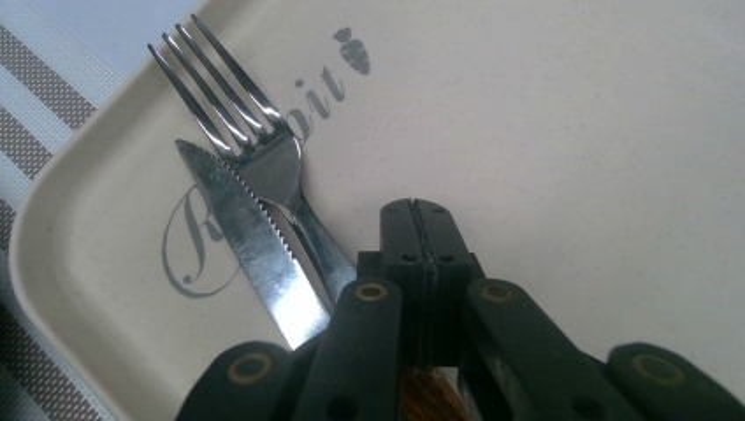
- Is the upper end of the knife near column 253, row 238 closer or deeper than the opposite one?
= Deeper
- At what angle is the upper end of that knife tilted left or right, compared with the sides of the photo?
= 31° left
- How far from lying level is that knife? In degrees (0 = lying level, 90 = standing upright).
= 0°
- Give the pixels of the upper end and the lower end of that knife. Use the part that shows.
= column 190, row 134 and column 313, row 336
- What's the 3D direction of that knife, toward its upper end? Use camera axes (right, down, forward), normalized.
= x=-0.57, y=-0.79, z=0.23
